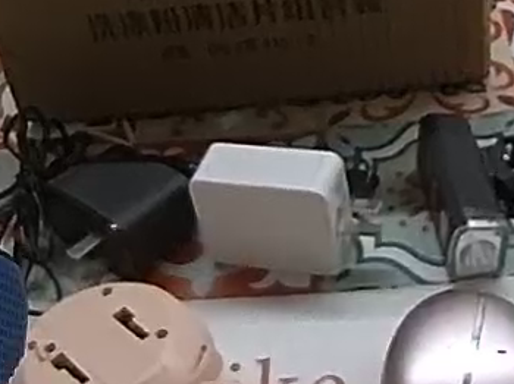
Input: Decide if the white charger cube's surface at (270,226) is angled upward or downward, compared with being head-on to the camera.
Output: Down
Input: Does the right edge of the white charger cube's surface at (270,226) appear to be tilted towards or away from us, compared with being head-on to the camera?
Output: Towards
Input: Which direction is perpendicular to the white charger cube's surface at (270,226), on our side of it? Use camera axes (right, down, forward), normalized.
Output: (-0.31, 0.65, -0.69)
